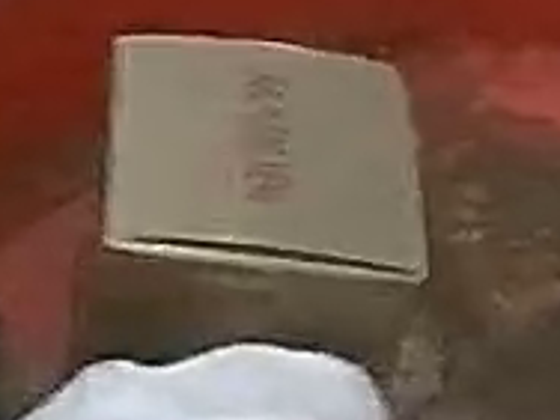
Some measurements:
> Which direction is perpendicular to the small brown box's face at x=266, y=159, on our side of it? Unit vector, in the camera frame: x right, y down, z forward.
(0.15, -0.69, -0.71)
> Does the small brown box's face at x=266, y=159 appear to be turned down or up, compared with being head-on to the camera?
up
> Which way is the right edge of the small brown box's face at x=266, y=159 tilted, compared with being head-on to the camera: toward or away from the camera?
away from the camera
